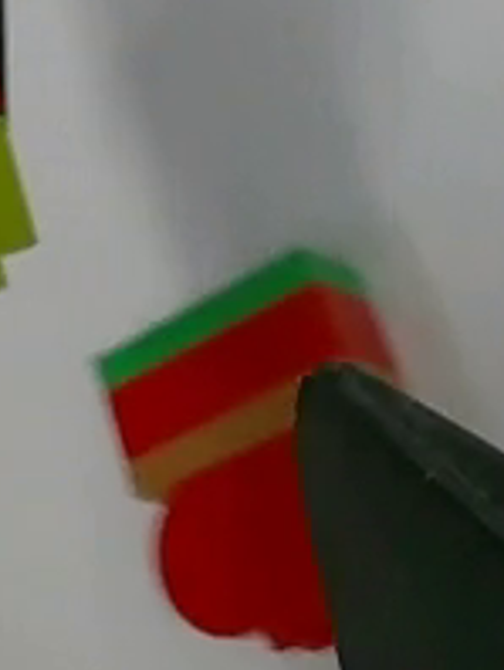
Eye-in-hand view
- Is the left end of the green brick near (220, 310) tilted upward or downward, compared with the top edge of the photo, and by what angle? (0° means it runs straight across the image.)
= 28 degrees down
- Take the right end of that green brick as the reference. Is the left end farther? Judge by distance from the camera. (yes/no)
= yes
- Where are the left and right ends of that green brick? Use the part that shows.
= (100, 375) and (342, 245)
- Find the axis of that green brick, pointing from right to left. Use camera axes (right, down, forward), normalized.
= (-0.82, 0.44, 0.37)
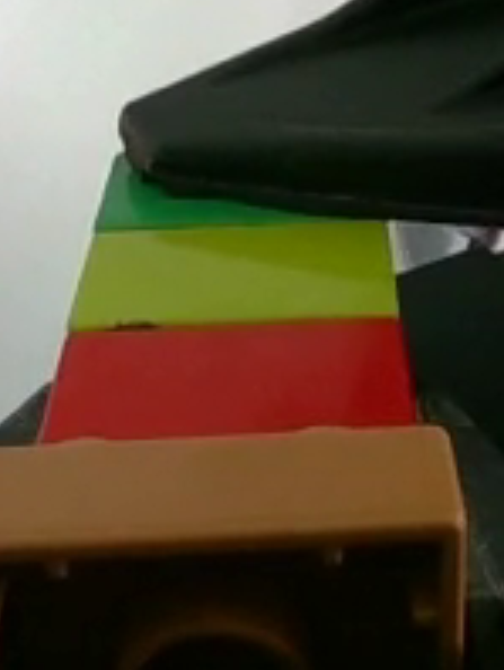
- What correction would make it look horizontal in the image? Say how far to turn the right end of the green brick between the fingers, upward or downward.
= turn it 2 degrees down
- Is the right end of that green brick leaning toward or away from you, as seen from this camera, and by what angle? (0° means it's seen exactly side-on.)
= 1 degree toward
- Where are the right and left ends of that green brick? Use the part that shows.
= (395, 269) and (67, 282)
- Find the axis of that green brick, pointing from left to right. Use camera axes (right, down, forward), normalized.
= (1.00, -0.04, 0.00)
